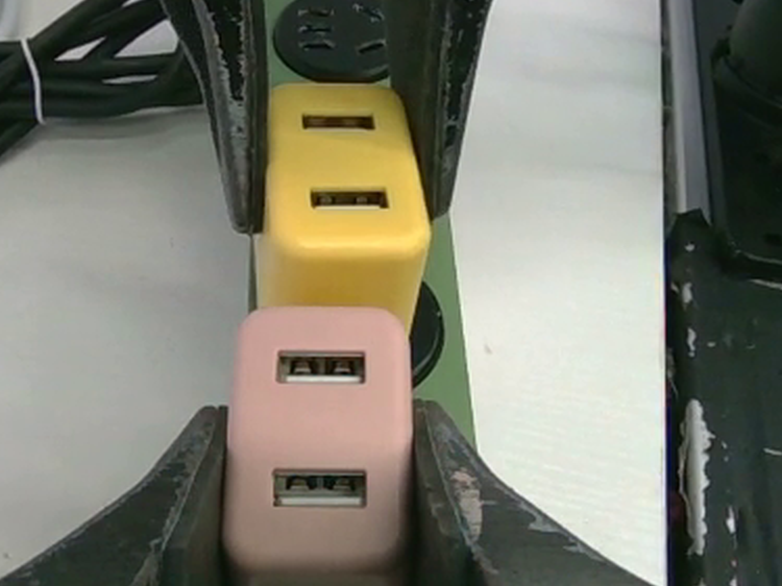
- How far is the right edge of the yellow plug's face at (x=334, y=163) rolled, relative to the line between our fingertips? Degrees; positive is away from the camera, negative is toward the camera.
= 3
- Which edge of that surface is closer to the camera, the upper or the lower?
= The lower edge
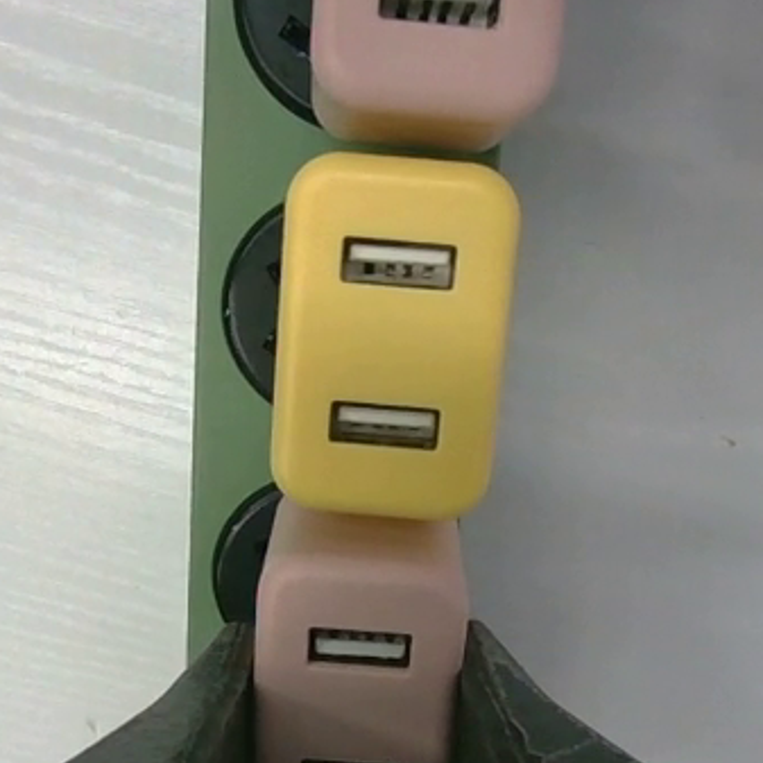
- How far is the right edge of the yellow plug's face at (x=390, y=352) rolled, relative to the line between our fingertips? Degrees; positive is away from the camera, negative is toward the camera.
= -1
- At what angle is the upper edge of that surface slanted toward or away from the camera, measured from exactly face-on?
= 6 degrees toward the camera
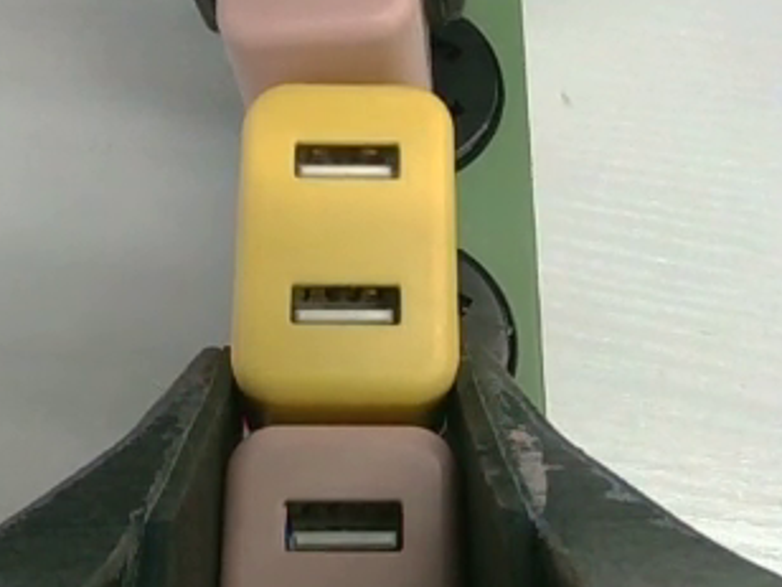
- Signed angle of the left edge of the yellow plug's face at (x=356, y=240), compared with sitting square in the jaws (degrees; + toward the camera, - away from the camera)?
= 0
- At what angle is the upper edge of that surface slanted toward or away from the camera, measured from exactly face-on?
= 23 degrees away from the camera
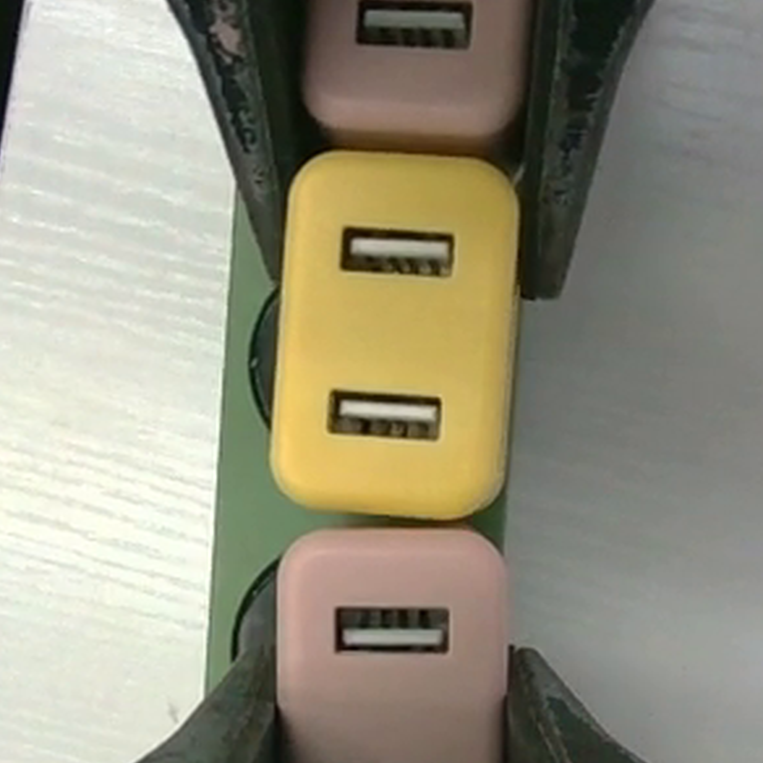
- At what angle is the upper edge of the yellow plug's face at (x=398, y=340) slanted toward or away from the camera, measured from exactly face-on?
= 4 degrees away from the camera
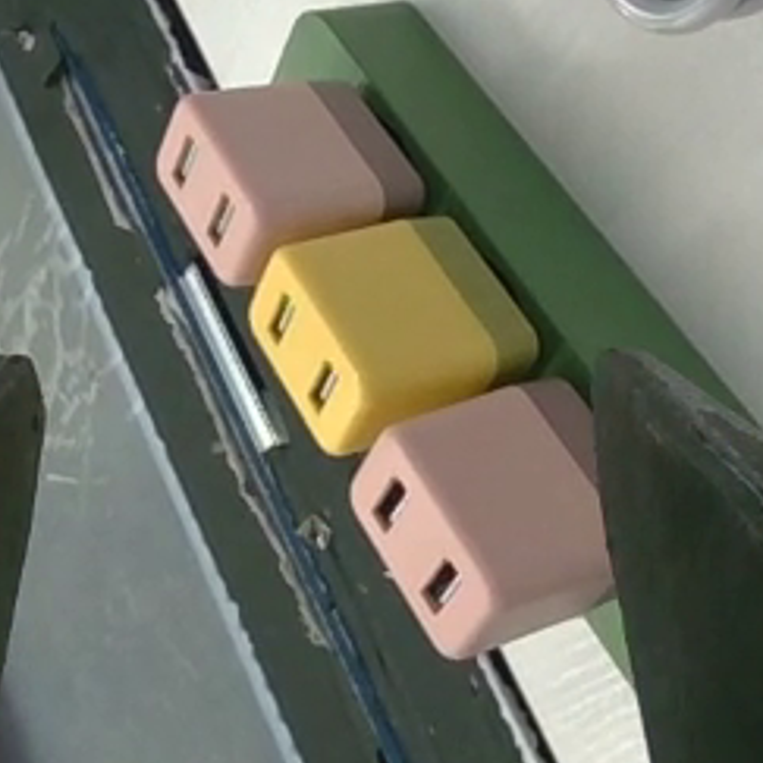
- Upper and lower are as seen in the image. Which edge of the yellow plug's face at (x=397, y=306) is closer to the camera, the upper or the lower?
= The lower edge
